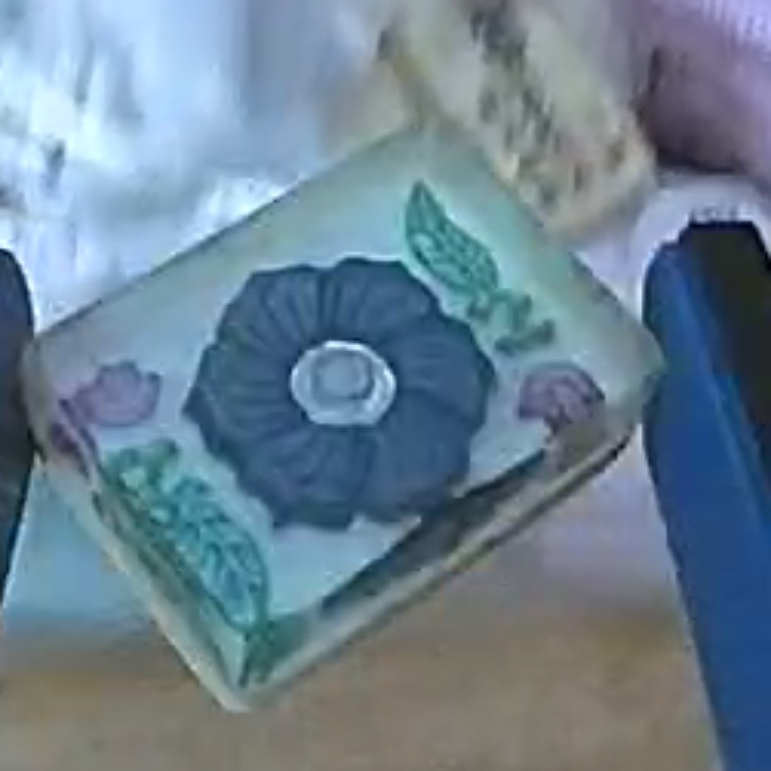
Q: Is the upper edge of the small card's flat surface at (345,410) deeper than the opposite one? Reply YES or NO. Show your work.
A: Normal (right, down, forward): (-0.03, -0.28, -0.96)
Result: YES
